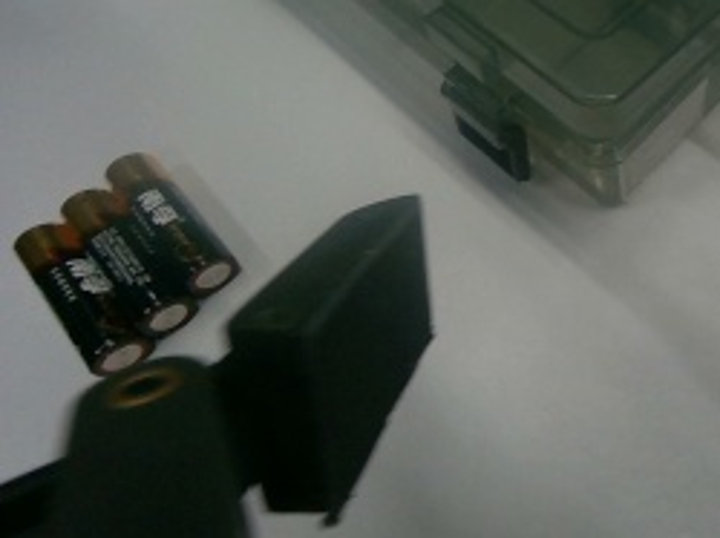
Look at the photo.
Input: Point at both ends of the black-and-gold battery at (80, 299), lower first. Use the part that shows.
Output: (122, 368) and (35, 227)
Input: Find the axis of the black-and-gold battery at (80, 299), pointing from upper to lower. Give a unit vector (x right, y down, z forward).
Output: [0.54, 0.68, -0.49]
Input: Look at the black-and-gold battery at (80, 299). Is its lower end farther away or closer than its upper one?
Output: closer
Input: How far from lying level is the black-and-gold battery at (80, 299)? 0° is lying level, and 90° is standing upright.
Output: 1 degree
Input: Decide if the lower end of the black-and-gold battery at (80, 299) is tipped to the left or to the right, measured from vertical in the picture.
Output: right
